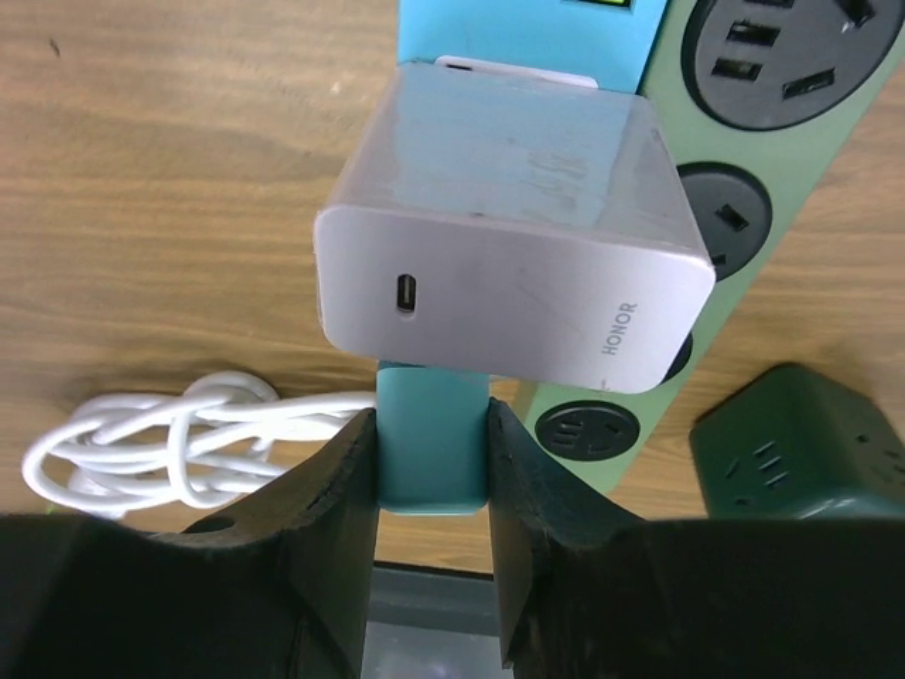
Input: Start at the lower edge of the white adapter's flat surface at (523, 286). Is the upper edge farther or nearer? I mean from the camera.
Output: Nearer
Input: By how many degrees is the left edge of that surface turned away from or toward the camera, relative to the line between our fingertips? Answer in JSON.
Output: {"direction": "away", "degrees": 7}
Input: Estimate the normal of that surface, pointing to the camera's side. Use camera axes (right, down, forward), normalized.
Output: x=-0.12, y=0.64, z=-0.76
